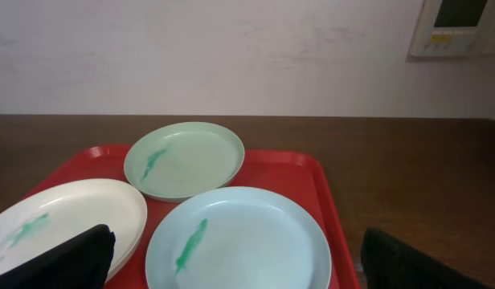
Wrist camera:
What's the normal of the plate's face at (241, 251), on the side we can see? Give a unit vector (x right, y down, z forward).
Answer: x=0.00, y=-0.84, z=-0.54
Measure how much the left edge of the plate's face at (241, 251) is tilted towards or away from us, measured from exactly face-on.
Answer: 0 degrees
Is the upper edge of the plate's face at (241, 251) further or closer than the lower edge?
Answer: further
